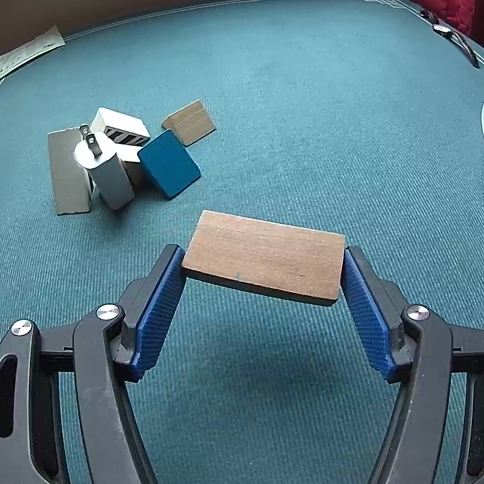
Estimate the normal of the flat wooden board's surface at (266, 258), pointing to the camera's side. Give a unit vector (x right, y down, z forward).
x=-0.08, y=-0.46, z=-0.89
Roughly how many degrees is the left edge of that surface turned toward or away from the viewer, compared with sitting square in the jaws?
away from the viewer by 3°
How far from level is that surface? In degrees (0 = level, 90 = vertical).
1°
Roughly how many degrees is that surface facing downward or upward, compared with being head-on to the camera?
upward by 24°
